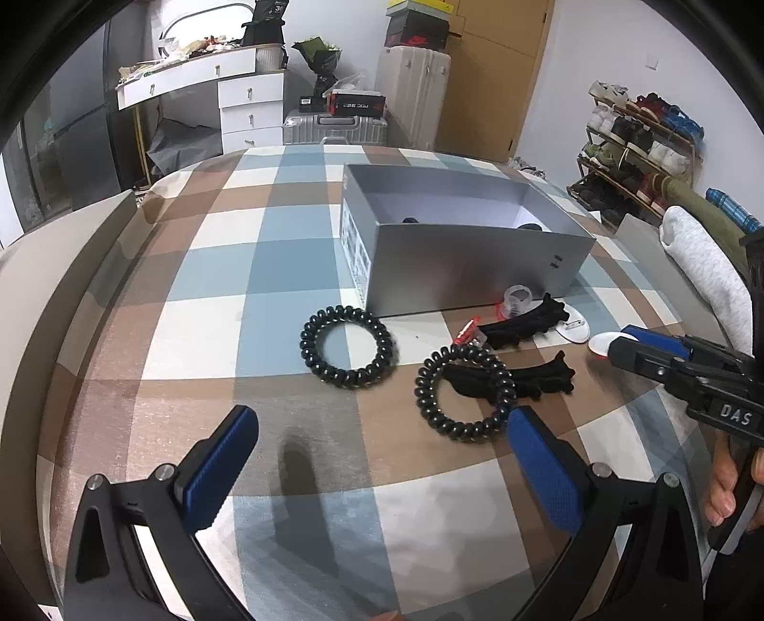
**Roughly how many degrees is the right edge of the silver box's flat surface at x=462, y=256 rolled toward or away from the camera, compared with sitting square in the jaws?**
Away by 14°

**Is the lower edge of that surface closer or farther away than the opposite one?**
Farther away

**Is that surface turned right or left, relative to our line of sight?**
Right

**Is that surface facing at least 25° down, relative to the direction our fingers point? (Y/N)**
Y

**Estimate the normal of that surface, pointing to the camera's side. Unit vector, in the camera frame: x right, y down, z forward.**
(0.25, 0.70, -0.67)

